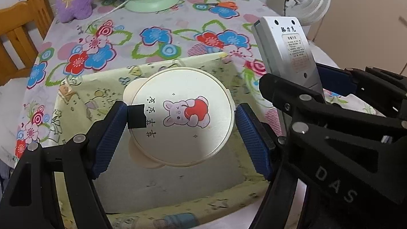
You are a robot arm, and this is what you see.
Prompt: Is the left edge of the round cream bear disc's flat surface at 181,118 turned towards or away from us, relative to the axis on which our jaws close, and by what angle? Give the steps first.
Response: Normal (right, down, forward): [0.06, -0.29, -0.96]
Line between the fingertips: [0.99, -0.02, 0.15]
Result: 4 degrees away from us

